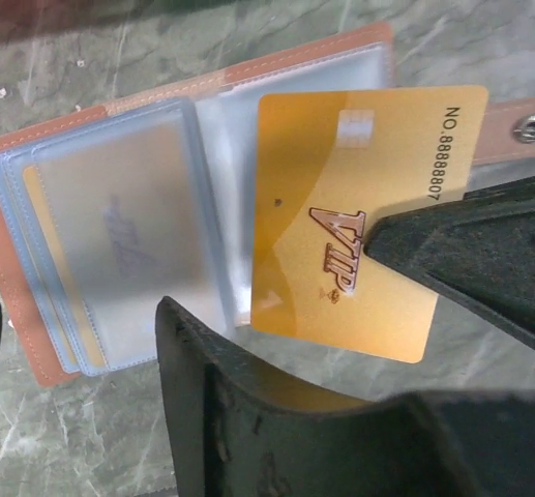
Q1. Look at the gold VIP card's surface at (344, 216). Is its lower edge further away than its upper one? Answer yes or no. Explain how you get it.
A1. Normal (right, down, forward): x=-0.19, y=0.37, z=-0.91
Result: Yes

